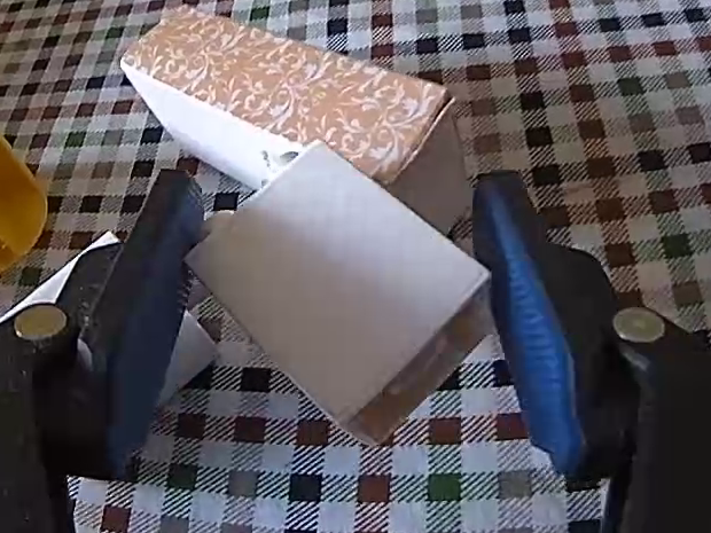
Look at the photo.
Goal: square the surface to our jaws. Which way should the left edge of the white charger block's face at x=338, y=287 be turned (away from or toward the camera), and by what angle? Turn it 13° toward the camera.
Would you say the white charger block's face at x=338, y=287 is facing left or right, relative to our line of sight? Left.
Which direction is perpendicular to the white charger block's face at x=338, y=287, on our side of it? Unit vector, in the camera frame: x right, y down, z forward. [-0.19, -0.30, -0.94]
